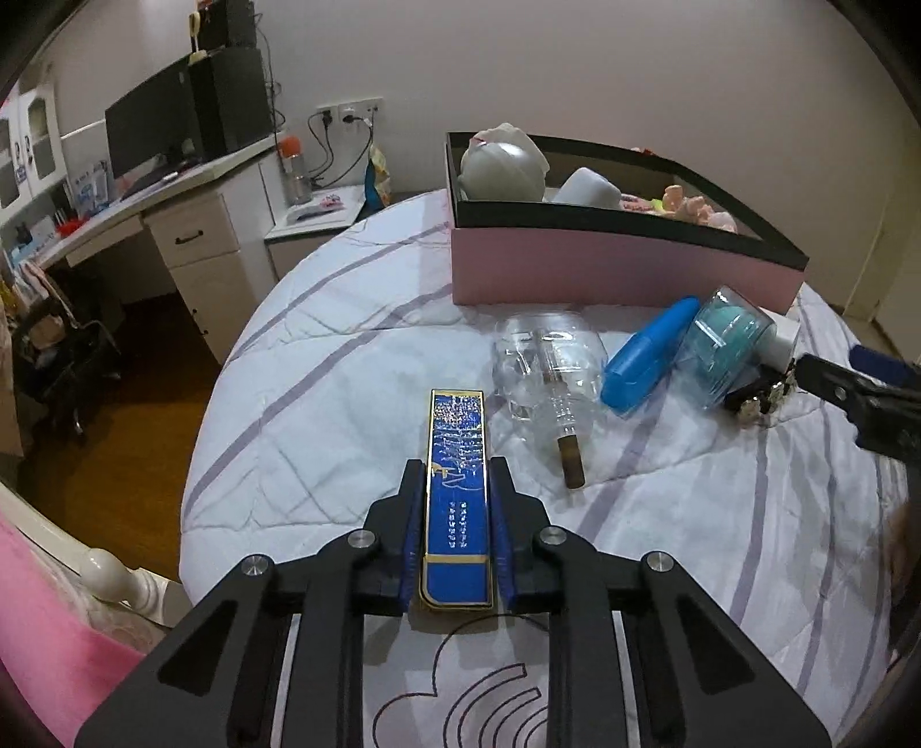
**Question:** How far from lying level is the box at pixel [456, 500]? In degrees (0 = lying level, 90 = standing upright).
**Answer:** 1 degree

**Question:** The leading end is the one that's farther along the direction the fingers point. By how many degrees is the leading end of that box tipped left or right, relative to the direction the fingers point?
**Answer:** 0 degrees

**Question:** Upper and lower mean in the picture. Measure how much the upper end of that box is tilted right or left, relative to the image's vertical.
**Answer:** 1 degree left

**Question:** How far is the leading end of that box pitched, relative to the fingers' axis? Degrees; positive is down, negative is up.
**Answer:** -31

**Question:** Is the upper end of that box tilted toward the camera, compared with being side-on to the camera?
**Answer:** no

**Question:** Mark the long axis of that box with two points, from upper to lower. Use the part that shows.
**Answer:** [454, 390] and [458, 609]

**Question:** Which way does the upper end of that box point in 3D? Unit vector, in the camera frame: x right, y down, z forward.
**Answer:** [-0.03, -0.71, 0.70]

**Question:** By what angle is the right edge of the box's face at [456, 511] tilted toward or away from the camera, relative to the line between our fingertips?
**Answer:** 1 degree toward

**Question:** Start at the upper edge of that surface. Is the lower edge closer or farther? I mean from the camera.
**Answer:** closer

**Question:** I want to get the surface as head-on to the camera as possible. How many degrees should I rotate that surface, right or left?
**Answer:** 0 degrees

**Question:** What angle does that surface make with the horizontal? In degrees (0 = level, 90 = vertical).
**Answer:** 2 degrees

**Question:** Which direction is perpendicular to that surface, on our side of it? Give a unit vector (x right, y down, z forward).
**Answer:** [0.01, -0.70, -0.71]

